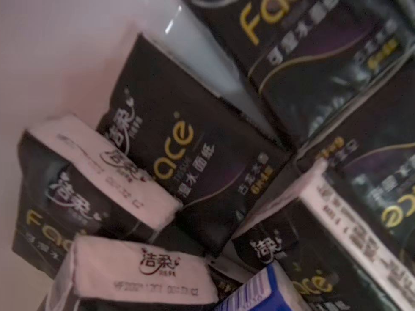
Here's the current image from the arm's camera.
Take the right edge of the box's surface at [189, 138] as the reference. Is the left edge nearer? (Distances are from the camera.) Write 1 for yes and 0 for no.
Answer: 0
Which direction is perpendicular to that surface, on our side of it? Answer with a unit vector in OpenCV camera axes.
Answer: (-0.17, 0.02, -0.99)
